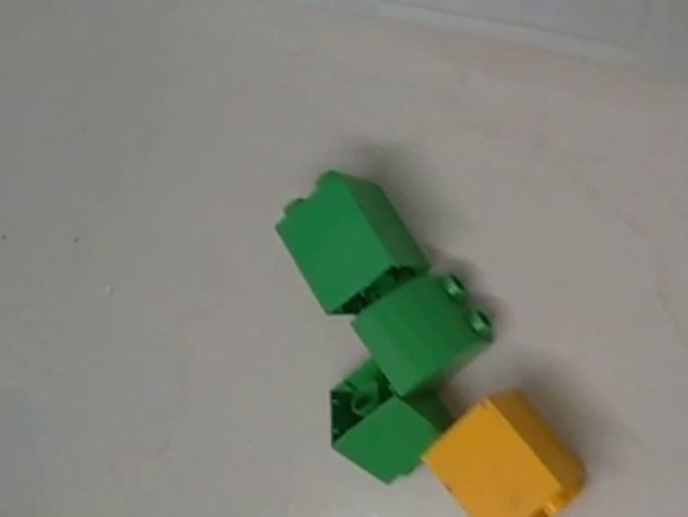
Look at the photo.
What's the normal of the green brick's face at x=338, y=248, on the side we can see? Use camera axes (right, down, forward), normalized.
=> x=-0.49, y=-0.08, z=-0.87
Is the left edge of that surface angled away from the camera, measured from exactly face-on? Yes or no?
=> yes
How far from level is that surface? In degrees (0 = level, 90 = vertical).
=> 1°
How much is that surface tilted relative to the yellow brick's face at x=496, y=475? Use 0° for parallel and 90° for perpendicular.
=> 2°
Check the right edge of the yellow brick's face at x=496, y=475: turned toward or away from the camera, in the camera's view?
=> toward
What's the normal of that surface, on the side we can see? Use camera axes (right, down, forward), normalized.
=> x=-0.47, y=-0.07, z=-0.88
